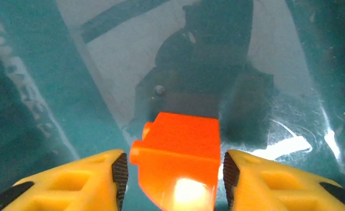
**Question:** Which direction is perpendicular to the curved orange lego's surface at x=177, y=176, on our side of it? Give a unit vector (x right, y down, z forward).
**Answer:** [-0.22, 0.31, -0.93]

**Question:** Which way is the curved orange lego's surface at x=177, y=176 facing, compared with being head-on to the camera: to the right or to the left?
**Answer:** To the left.

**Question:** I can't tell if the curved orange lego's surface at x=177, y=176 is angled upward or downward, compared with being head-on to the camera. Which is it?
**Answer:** Downward.

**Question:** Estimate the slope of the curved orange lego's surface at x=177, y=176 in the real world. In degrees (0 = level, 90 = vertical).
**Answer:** 4 degrees.

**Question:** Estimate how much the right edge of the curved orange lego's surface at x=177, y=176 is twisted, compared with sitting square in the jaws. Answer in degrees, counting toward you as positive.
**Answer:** 12

